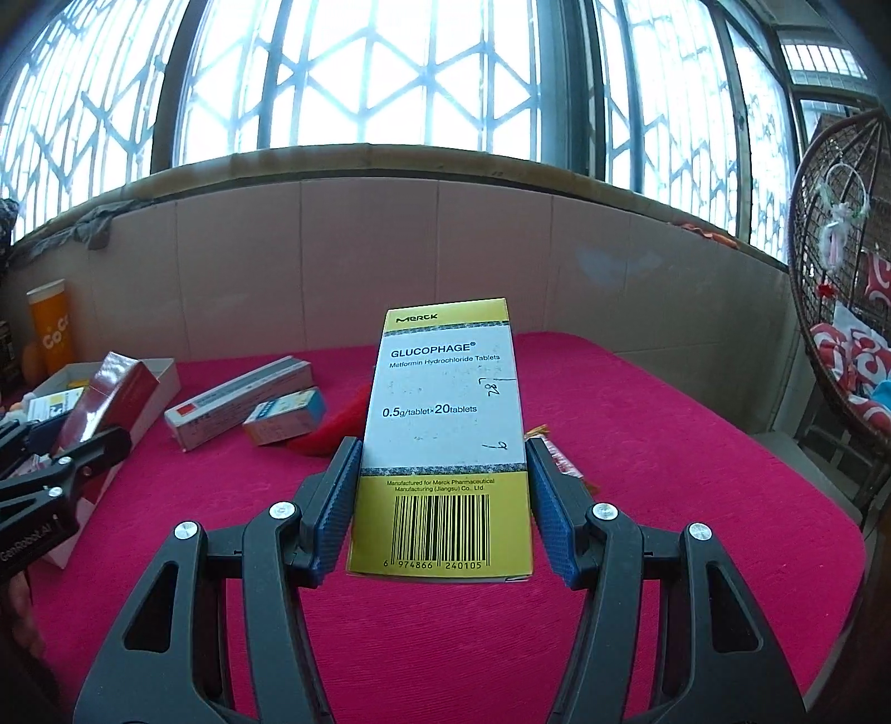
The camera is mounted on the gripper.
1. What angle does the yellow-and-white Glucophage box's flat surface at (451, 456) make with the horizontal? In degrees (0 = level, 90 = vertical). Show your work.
Normal (right, down, forward): x=-0.14, y=-0.64, z=-0.76
Up: x=0.02, y=-0.92, z=-0.39
Result: 28 degrees
